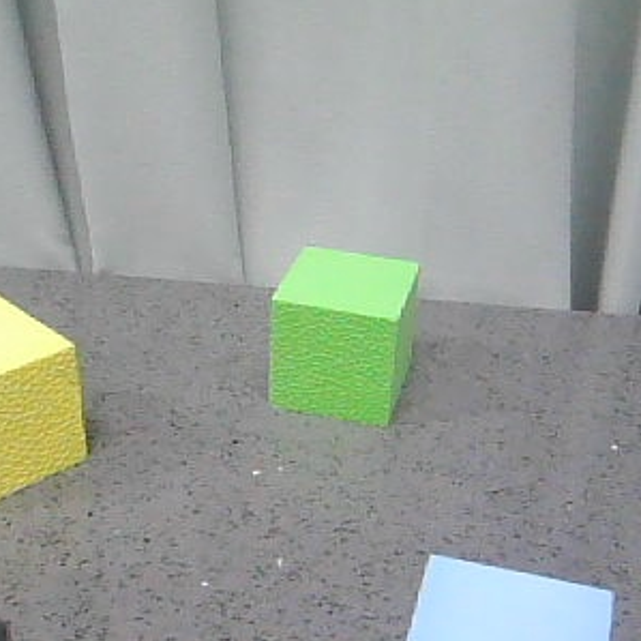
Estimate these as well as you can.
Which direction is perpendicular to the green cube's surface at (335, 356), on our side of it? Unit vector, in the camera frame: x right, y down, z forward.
(-0.25, 0.47, -0.84)

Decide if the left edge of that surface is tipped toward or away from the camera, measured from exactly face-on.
away

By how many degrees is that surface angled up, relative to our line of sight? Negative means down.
-31

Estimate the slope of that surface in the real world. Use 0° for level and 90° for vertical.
89°

